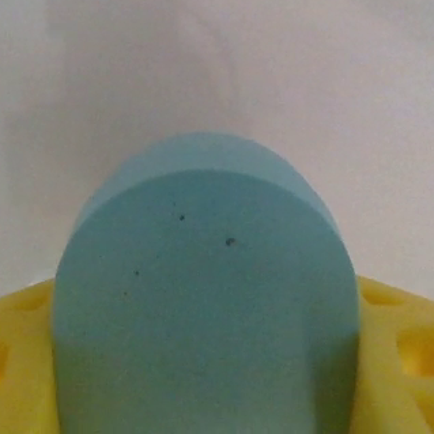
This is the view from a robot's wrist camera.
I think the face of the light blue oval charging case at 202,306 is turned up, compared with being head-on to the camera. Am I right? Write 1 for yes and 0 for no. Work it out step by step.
Normal (right, down, forward): (0.07, 0.26, -0.96)
Result: 0
